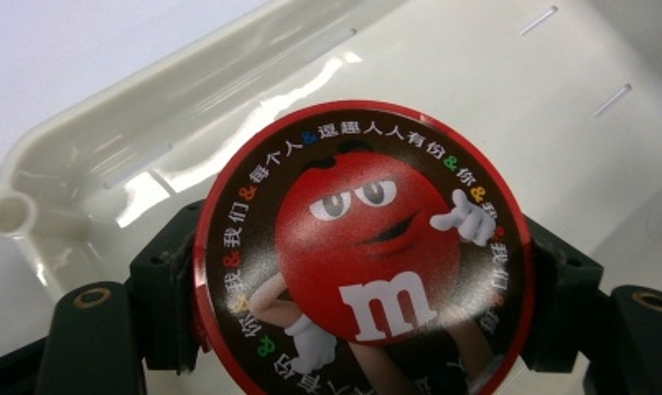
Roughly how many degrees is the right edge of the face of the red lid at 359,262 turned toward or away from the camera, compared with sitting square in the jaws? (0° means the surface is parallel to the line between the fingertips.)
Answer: 3 degrees away.
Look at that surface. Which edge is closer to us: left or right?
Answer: Left.
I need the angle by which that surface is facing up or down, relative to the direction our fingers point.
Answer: 29 degrees up.
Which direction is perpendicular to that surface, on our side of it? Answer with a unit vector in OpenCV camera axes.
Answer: x=0.11, y=-0.20, z=-0.97
